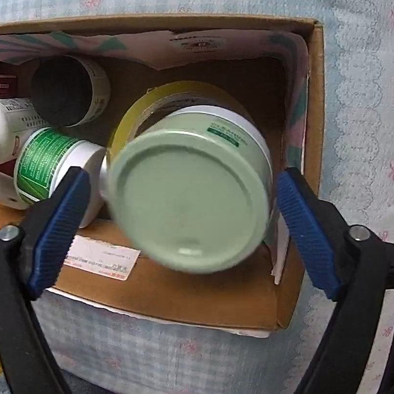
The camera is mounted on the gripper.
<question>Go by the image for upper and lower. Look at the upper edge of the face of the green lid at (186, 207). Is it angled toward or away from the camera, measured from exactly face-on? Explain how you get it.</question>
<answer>Normal (right, down, forward): (-0.16, 0.46, -0.87)
Result: Toward.</answer>
